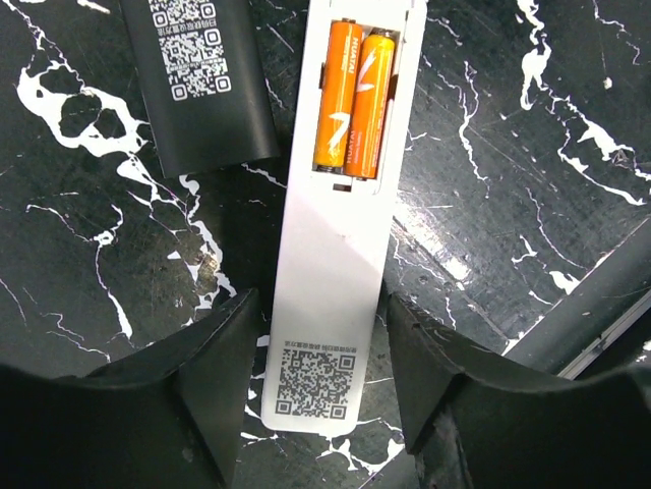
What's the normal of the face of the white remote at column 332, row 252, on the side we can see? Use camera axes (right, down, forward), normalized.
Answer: [0.06, 0.18, -0.98]
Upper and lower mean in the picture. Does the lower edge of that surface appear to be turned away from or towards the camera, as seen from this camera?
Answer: away from the camera
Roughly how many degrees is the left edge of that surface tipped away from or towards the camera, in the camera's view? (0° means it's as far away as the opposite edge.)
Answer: 4 degrees towards the camera
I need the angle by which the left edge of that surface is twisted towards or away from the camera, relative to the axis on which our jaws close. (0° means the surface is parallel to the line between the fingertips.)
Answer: 3 degrees towards the camera
